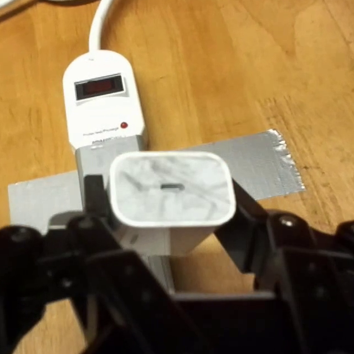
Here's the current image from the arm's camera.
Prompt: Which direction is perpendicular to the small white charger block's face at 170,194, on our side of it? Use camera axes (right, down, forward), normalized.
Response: [0.14, -0.33, -0.93]

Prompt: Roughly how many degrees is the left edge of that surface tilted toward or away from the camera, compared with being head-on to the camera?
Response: Toward the camera by 7°.

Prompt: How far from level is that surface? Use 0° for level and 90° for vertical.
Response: 11°.

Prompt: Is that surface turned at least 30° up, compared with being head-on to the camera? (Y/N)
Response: N

